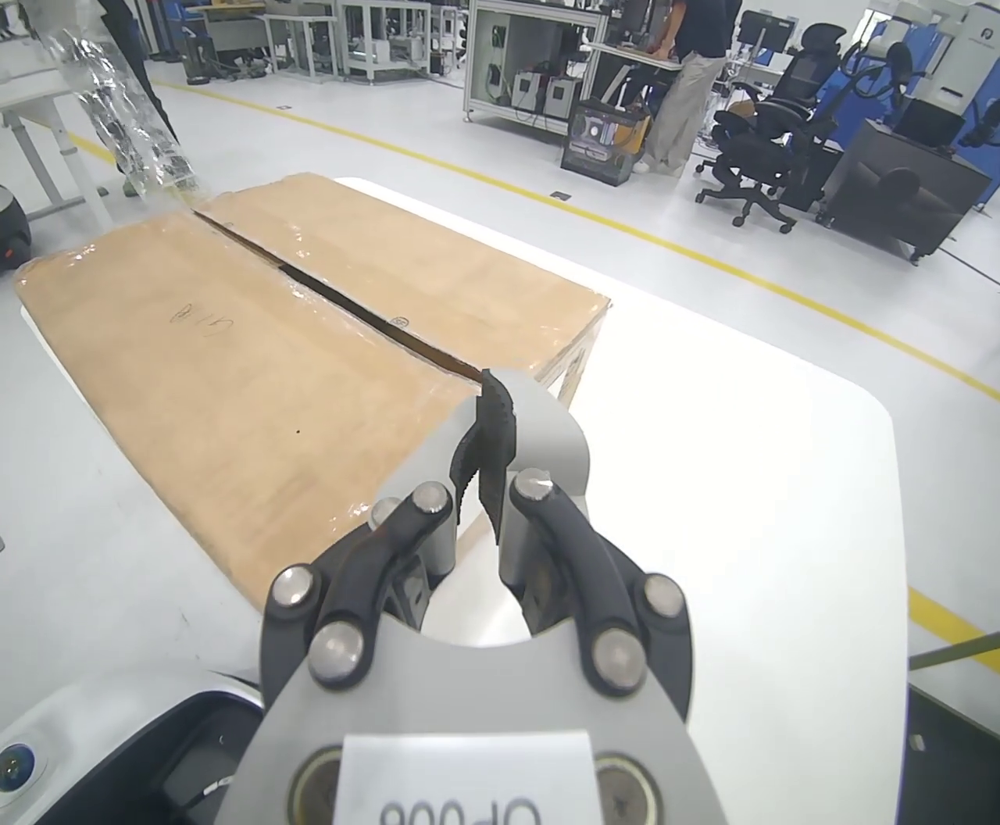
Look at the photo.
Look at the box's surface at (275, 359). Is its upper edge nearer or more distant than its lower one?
more distant

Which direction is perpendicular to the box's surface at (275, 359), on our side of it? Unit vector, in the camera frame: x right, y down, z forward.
x=0.11, y=-0.61, z=-0.78

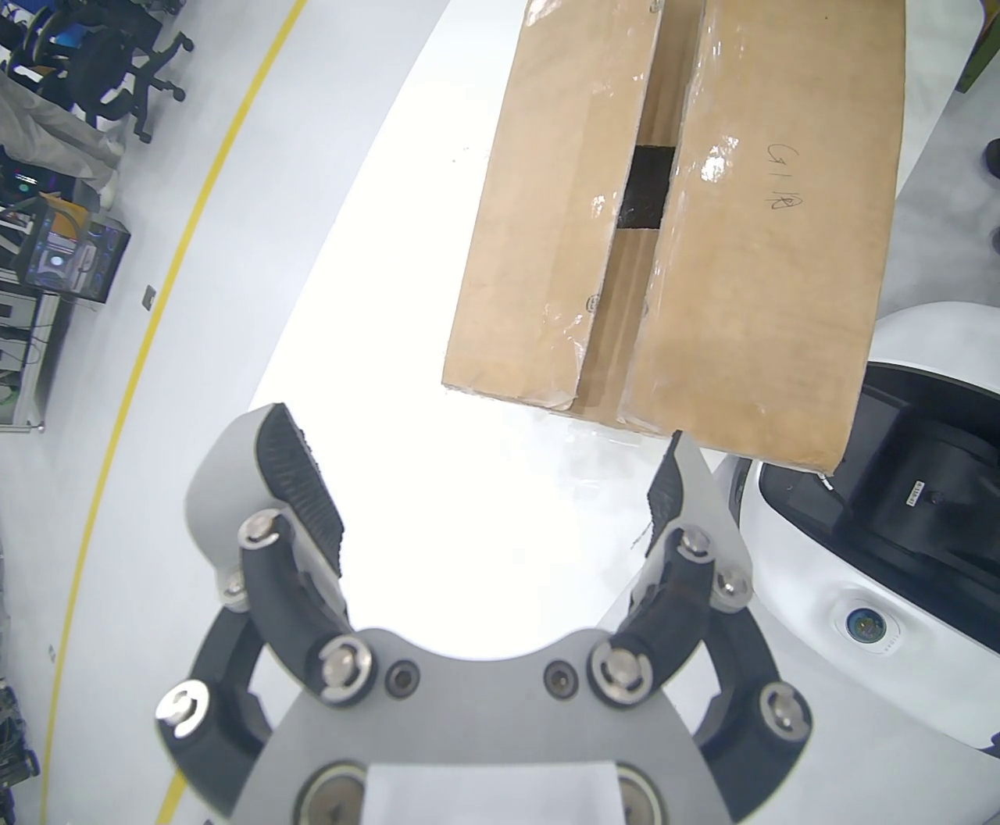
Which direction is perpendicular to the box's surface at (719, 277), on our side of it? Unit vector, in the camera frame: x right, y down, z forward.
x=-0.37, y=-0.06, z=-0.93

